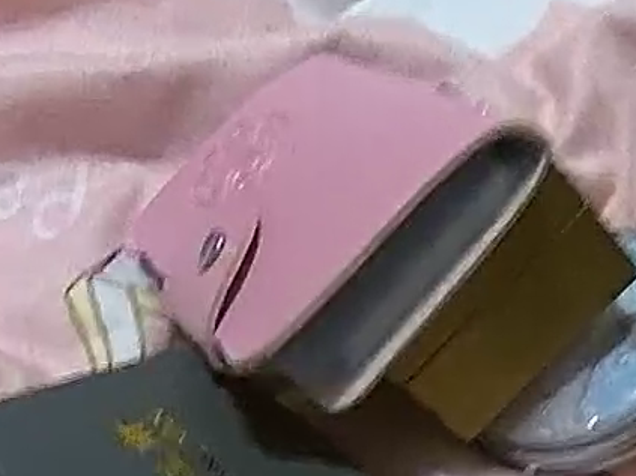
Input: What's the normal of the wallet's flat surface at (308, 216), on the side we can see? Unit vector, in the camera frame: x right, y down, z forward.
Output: x=-0.61, y=-0.64, z=-0.47
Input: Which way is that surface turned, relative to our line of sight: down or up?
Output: up
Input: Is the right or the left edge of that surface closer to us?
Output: the right edge
